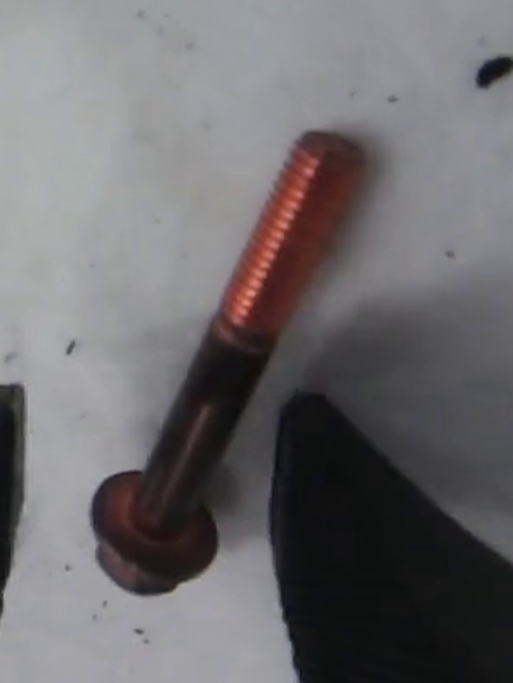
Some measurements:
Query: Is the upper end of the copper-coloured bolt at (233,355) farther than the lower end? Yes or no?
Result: no
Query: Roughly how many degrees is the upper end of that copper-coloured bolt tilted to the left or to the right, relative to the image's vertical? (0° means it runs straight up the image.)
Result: 26° to the right
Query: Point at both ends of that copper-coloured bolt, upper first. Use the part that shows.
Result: (339,136) and (122,586)
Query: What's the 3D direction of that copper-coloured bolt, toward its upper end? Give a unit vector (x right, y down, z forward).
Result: (0.40, -0.79, -0.47)
